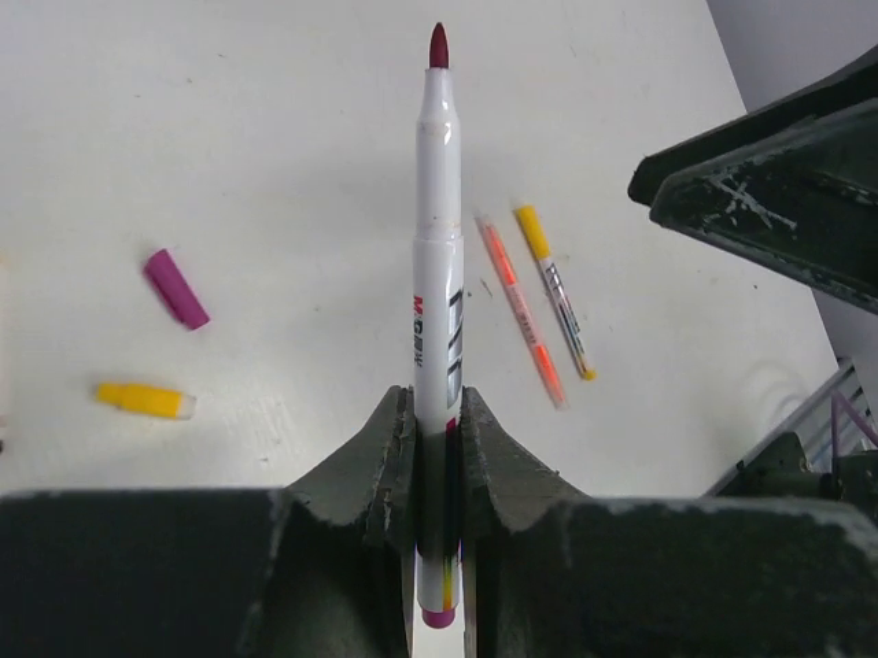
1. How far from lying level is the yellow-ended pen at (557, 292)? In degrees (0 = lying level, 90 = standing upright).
1 degree
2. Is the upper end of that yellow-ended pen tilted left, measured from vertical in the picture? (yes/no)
Yes
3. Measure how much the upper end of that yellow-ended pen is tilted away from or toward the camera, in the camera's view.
2 degrees toward
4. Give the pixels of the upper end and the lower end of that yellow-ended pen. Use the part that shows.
(524, 205) and (590, 380)
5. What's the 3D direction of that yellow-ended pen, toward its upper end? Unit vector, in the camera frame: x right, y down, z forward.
x=-0.36, y=-0.93, z=-0.03
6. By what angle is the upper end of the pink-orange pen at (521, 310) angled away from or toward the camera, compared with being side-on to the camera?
4 degrees toward
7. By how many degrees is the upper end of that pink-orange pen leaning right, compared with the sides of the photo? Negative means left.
-23
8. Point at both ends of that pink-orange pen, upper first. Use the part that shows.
(481, 214) and (562, 407)
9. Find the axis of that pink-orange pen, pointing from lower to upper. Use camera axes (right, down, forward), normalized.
x=-0.39, y=-0.92, z=-0.03
